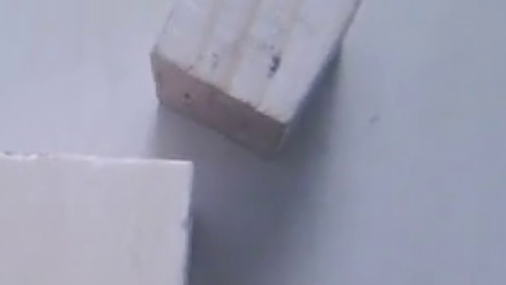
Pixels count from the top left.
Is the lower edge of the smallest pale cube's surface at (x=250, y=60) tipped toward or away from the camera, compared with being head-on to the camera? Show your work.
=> Normal (right, down, forward): (0.07, -0.20, -0.98)
Result: Toward the camera.
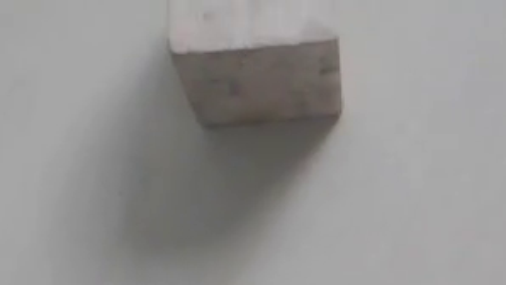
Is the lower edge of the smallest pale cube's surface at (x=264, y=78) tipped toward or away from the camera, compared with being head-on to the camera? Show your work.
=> Normal (right, down, forward): (0.03, 0.91, -0.42)
Result: Away from the camera.
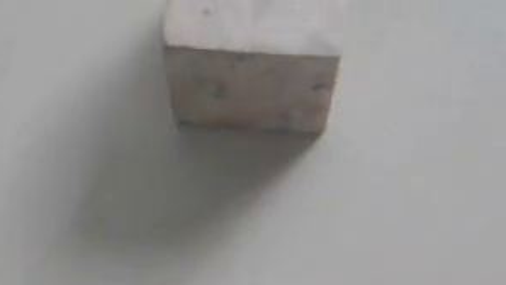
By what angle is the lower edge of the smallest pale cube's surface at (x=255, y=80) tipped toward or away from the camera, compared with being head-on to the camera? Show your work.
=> Normal (right, down, forward): (-0.09, 0.91, -0.41)
Result: 62 degrees away from the camera.
